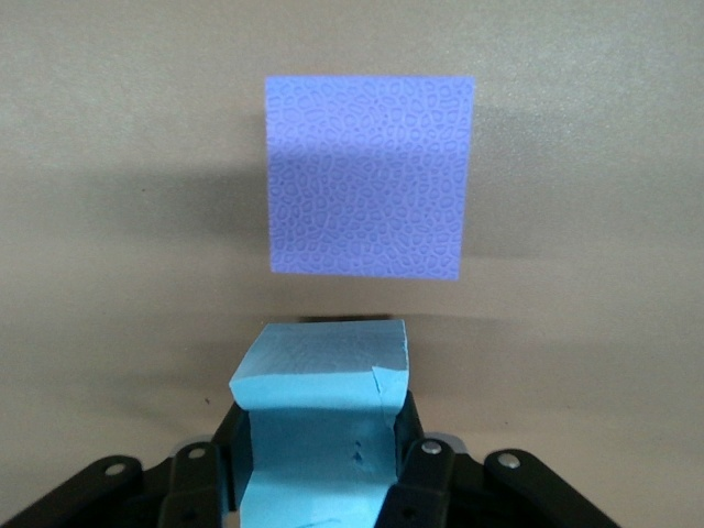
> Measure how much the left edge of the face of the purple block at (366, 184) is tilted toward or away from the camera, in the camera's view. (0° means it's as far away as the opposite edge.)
away by 5°
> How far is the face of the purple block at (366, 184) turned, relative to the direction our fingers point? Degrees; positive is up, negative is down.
-11
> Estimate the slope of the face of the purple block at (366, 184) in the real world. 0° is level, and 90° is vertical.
3°
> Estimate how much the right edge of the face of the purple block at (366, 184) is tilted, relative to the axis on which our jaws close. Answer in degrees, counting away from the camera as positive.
-7
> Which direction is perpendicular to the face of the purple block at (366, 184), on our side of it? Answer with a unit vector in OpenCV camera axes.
x=-0.12, y=0.30, z=-0.95
